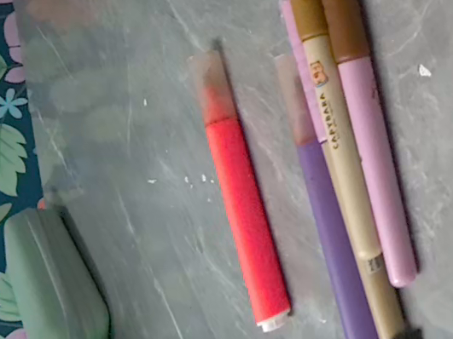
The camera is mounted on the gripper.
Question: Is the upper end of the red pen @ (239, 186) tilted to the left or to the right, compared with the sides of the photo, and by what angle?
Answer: 15 deg to the left.

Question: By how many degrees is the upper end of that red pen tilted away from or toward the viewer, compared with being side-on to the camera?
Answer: 7 deg away from the viewer.

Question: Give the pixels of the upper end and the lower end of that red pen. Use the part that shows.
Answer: (204, 51) and (275, 327)

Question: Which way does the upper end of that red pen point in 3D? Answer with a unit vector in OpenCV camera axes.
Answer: (-0.28, -0.95, 0.14)

